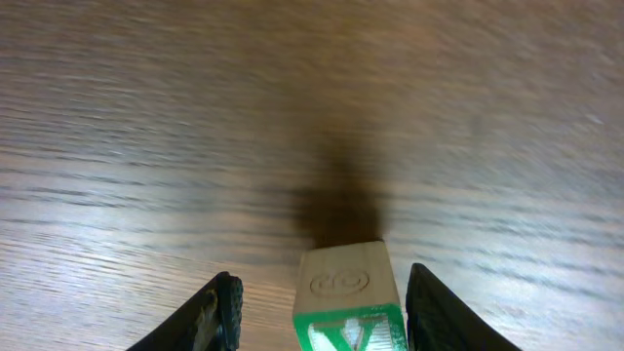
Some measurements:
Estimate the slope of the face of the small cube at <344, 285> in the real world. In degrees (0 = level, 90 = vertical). 90 degrees
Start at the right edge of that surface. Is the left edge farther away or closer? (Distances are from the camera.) farther away
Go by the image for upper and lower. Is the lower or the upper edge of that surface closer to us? lower
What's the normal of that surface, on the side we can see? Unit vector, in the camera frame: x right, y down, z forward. (-0.19, -0.92, -0.33)
